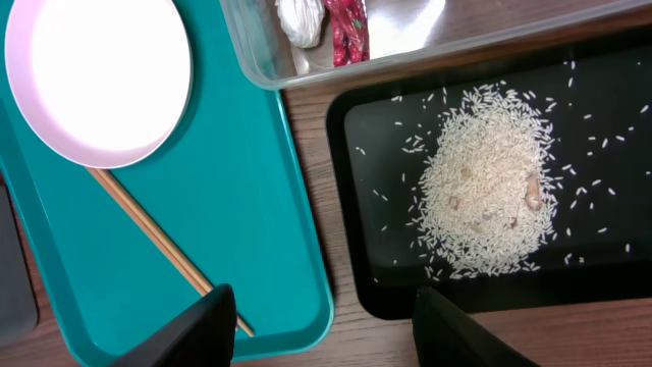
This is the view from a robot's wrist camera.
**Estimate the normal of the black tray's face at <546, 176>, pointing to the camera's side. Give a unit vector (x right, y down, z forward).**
(-0.15, 0.16, -0.98)

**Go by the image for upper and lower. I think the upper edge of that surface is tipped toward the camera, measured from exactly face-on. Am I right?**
Yes

